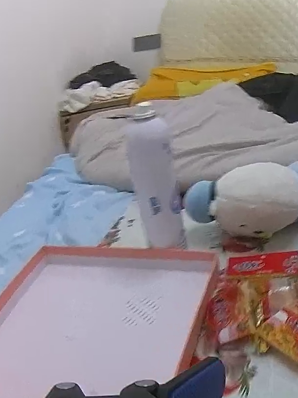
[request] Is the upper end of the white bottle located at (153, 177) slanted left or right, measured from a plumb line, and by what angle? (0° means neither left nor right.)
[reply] left by 2°
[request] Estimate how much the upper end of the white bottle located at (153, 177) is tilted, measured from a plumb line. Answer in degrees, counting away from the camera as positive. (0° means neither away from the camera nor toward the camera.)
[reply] 3
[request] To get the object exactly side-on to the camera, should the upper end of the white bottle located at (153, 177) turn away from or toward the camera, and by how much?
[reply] turn it away from the camera by 19°
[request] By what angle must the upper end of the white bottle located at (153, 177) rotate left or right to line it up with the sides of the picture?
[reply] turn it right by 9°
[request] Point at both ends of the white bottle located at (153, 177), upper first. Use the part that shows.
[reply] (144, 103) and (168, 251)
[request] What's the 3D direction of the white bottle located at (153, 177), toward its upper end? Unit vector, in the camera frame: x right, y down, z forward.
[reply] (-0.21, -0.91, -0.36)
